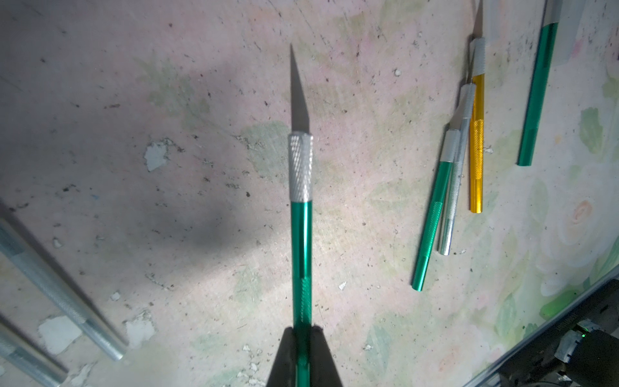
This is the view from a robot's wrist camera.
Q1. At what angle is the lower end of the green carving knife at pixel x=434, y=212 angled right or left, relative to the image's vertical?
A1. 14 degrees left

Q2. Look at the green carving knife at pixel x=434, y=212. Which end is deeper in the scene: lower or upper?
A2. The lower end

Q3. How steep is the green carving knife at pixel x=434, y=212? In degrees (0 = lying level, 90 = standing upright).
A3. 1 degree

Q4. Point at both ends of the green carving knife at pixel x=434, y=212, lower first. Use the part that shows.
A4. x=415, y=290 and x=454, y=129

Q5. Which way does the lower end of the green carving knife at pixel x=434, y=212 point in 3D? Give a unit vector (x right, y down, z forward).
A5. [-0.13, 0.98, 0.16]

